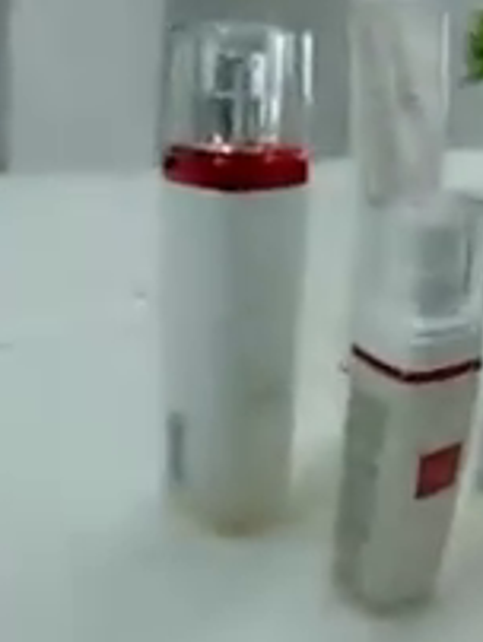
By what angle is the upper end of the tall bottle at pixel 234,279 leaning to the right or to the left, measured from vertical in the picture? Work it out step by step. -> Ends: upper 244,23; lower 220,532
Result: 3 degrees right
